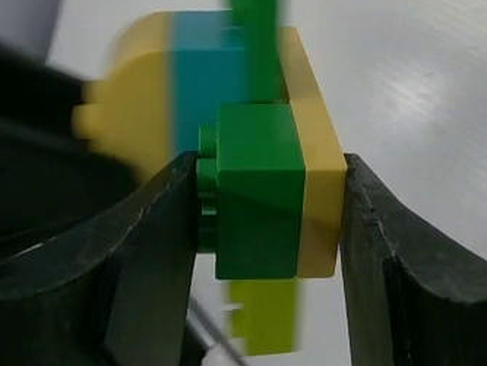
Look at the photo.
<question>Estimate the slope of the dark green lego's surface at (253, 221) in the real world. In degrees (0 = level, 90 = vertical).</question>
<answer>50 degrees</answer>
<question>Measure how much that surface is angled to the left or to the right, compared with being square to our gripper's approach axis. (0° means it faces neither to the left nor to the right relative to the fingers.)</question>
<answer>4 degrees right</answer>
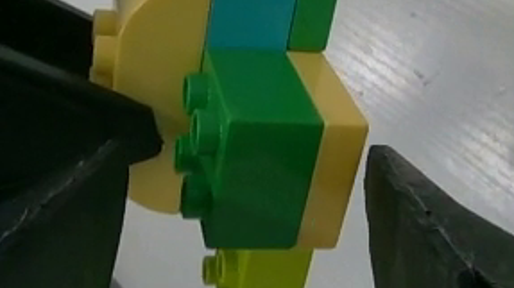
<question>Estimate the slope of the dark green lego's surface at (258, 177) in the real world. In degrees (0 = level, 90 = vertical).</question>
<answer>55 degrees</answer>
